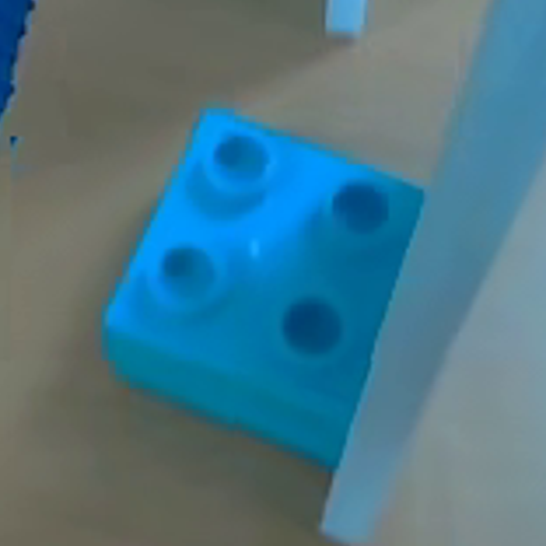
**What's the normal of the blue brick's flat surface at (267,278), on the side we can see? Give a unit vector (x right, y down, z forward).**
x=0.01, y=-0.29, z=-0.96

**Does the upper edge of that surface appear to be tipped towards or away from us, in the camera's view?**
Away

